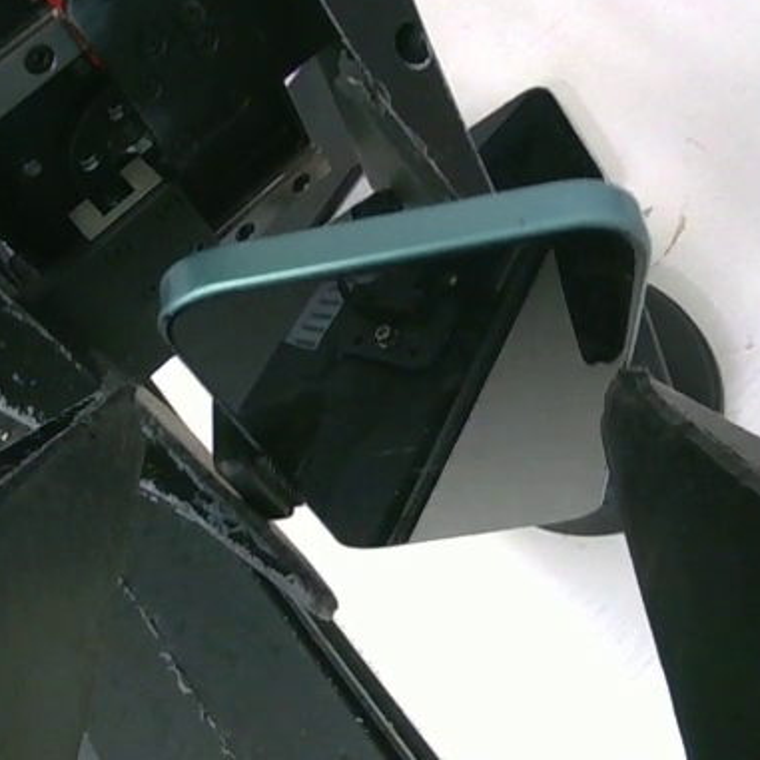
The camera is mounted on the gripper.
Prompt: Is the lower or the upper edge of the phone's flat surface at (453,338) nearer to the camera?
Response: the upper edge

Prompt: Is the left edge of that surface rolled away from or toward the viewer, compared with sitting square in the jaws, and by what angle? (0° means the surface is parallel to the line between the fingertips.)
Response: toward the viewer by 5°

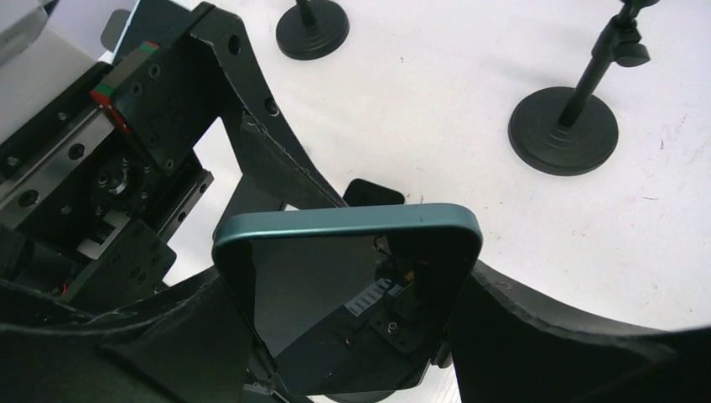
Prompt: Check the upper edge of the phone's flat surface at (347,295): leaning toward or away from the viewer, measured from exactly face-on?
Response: toward the viewer

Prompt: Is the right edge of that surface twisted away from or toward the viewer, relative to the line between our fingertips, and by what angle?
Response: away from the viewer by 3°

